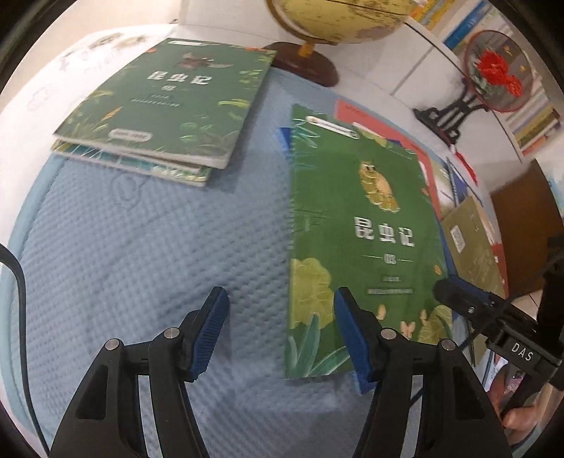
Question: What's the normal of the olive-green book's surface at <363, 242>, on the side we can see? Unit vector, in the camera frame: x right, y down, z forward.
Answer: x=0.27, y=-0.35, z=-0.89

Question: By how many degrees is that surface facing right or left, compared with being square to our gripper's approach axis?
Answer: 17 deg right.

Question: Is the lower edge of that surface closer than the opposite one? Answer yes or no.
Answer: Yes.

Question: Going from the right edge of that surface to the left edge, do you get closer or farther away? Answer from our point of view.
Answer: Closer.

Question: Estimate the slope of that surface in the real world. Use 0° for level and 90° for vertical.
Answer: 2 deg.

